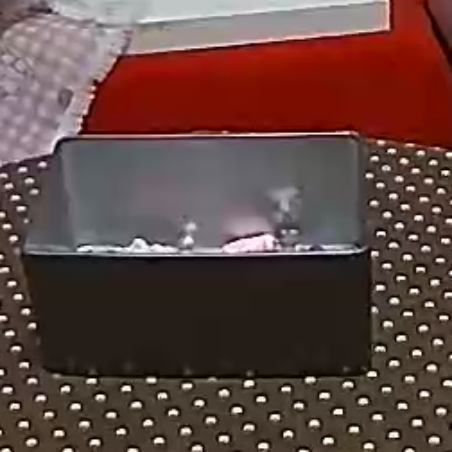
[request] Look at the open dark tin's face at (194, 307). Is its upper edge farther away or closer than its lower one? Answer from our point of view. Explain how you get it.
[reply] Normal (right, down, forward): (-0.05, 0.58, -0.81)
Result: closer
